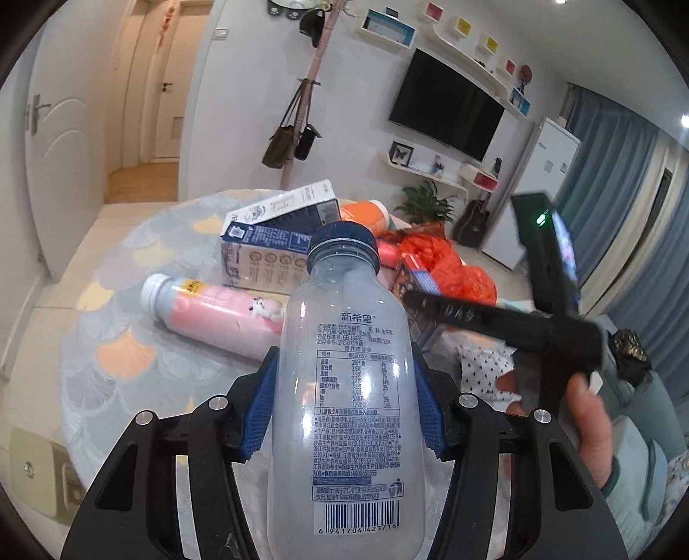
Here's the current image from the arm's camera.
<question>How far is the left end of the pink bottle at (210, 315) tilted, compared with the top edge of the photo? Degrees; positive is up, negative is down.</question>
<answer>19</answer>
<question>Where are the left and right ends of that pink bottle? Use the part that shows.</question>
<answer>(142, 289) and (280, 338)</answer>
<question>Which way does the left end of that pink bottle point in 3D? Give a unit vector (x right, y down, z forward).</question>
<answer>(-0.97, -0.25, -0.02)</answer>
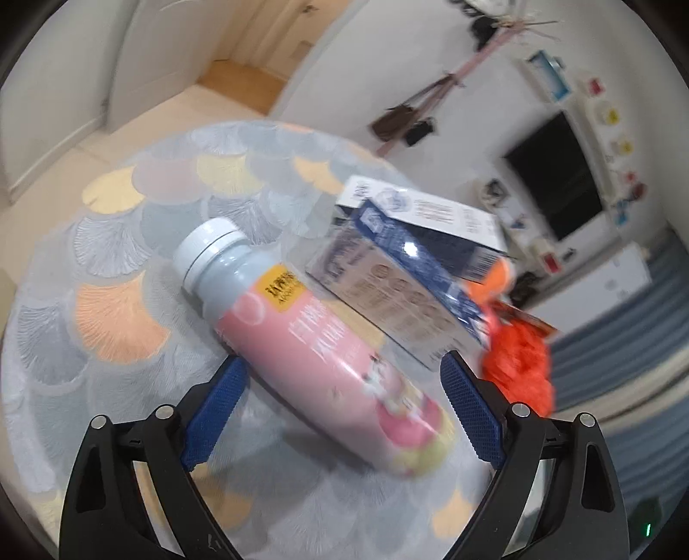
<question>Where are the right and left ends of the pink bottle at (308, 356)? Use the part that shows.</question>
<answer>(439, 463) and (192, 231)</answer>
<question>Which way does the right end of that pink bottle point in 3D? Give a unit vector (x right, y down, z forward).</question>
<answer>(0.71, 0.70, 0.01)</answer>
